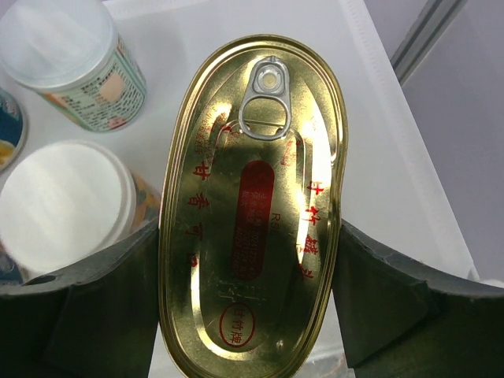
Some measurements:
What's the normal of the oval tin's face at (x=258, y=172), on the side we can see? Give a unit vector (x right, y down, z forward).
[-0.02, 0.02, -1.00]

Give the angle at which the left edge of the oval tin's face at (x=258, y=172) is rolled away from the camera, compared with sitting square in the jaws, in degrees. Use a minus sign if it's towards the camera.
1

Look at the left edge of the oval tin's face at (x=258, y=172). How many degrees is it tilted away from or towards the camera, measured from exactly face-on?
0°

